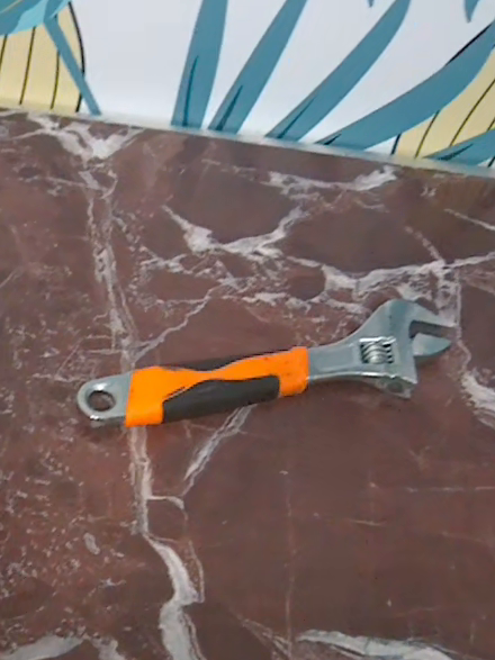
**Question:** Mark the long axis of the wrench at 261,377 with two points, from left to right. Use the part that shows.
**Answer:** 79,413 and 456,338

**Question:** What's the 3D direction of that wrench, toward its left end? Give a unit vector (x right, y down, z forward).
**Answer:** x=-0.90, y=0.14, z=-0.42

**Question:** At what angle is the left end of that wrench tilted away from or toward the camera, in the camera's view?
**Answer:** 27° toward

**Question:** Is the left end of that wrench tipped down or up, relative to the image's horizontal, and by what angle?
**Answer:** 11° down

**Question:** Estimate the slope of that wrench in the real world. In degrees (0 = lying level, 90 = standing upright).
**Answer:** 1°

